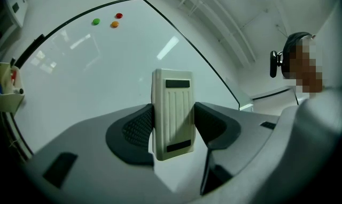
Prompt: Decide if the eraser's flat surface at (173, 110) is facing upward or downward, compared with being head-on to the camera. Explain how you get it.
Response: Normal (right, down, forward): x=0.31, y=0.15, z=-0.94
Result: Down.

